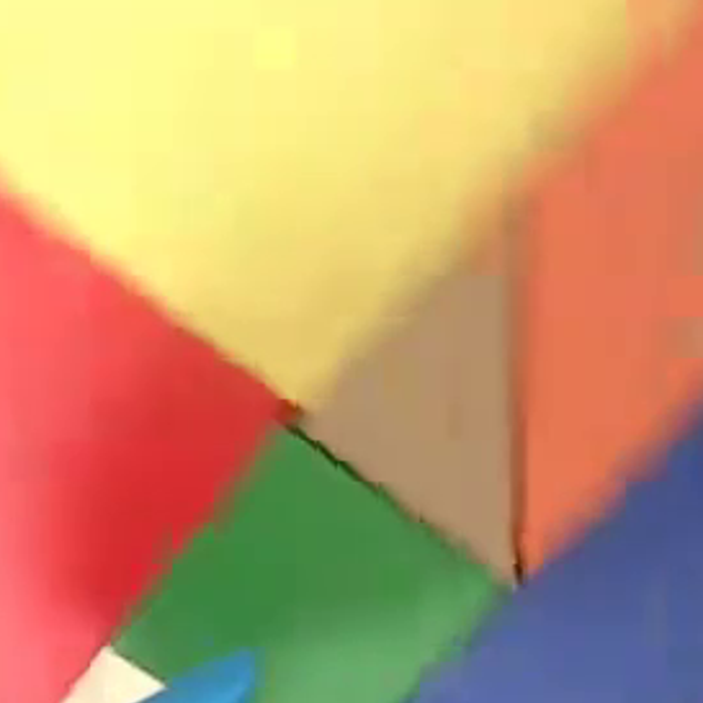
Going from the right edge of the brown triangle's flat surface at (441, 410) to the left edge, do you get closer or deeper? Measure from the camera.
closer
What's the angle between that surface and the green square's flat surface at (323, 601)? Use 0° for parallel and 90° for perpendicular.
1 deg
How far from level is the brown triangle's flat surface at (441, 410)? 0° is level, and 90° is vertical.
1 deg
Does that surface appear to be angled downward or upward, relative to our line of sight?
down
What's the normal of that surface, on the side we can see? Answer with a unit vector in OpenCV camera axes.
[0.16, 0.21, -0.96]
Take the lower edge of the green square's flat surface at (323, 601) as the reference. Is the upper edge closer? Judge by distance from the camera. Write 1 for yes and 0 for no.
1
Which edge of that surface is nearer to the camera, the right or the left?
left
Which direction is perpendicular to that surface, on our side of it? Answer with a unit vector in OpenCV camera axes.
[0.15, 0.20, -0.97]
